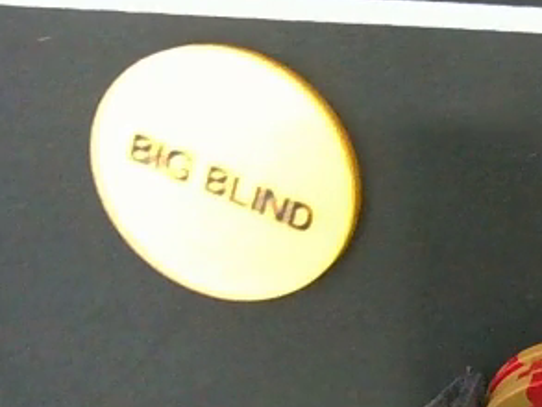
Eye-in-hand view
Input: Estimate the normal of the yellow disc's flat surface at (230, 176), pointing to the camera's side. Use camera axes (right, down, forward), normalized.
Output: x=-0.40, y=0.27, z=-0.88
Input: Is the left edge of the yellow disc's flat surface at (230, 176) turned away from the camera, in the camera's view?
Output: yes
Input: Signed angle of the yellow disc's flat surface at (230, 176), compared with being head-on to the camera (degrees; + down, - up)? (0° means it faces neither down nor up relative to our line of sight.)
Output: 15
